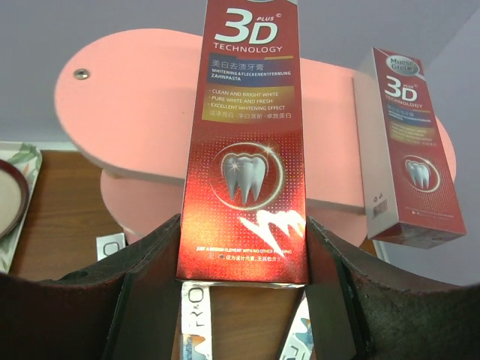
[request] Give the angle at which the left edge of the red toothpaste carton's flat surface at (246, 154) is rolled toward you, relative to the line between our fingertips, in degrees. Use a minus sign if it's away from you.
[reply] 3
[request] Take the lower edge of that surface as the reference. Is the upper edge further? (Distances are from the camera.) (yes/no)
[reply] Yes.
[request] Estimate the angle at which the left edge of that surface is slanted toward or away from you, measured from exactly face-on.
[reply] Toward me by 3°.
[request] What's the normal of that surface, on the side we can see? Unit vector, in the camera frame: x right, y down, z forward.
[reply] x=0.03, y=-0.36, z=-0.93
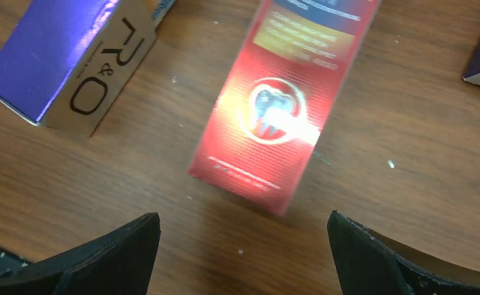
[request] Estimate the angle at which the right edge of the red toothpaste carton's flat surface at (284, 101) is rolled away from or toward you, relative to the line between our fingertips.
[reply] Toward me by 4°.
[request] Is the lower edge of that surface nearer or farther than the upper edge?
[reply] Nearer.
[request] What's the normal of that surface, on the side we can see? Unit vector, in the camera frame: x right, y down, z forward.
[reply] x=-0.09, y=-0.11, z=-0.99
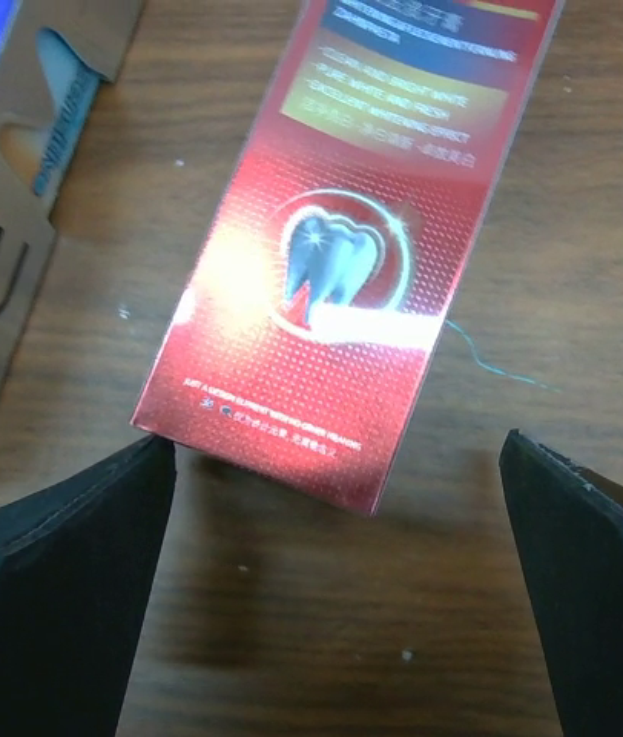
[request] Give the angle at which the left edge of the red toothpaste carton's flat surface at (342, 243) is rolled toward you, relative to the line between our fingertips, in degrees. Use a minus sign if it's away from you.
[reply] -3
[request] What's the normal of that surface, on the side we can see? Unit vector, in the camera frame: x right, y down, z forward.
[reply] x=-0.11, y=-0.11, z=-0.99
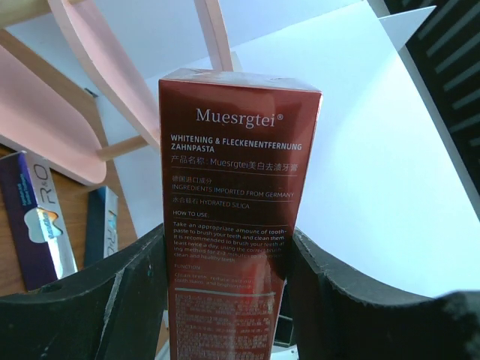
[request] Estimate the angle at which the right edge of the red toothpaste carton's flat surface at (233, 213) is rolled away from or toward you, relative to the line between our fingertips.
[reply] Away from me by 1°.
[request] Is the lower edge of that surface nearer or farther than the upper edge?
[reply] Farther.
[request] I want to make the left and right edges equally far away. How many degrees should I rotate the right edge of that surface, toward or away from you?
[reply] 0°.
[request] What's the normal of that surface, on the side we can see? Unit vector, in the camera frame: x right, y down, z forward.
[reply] x=0.01, y=0.41, z=-0.91
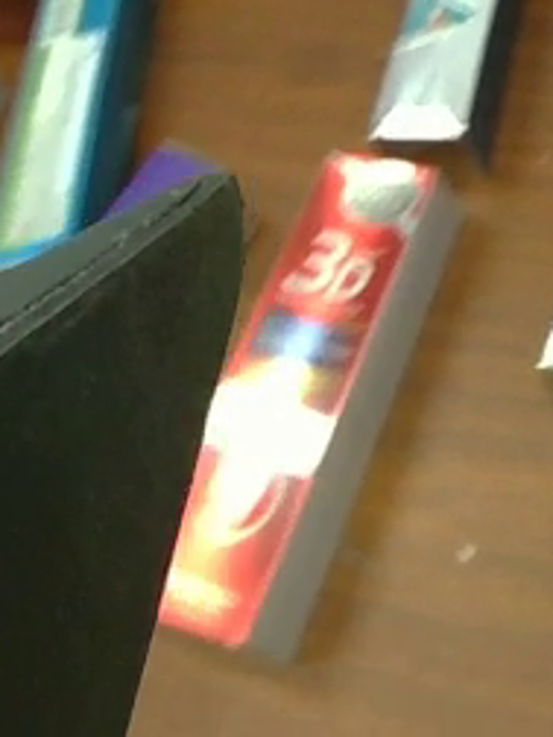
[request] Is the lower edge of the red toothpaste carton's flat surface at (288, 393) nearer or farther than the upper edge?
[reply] Nearer.
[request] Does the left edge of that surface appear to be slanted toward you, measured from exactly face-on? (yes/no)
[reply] No.
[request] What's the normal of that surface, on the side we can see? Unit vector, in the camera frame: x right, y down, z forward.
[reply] x=-0.43, y=-0.37, z=-0.83
